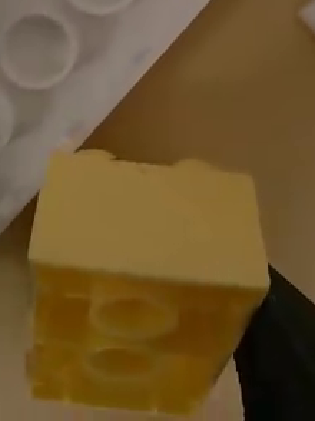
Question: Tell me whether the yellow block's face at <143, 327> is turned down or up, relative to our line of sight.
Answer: Down

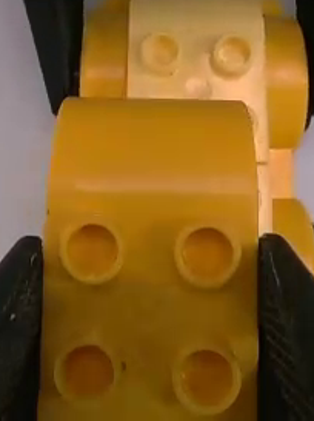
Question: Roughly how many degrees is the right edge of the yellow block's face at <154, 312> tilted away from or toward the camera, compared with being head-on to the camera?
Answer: 1 degree away

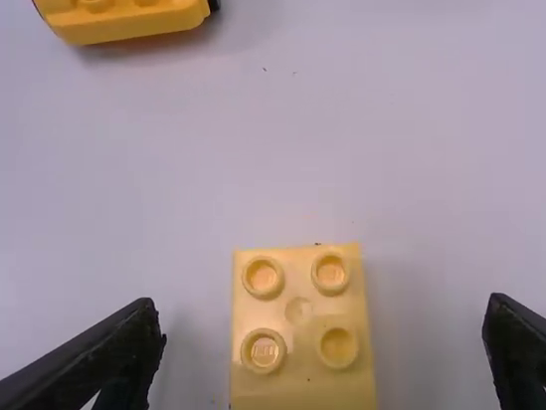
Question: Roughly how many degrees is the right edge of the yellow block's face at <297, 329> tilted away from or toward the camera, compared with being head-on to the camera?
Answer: 2 degrees toward

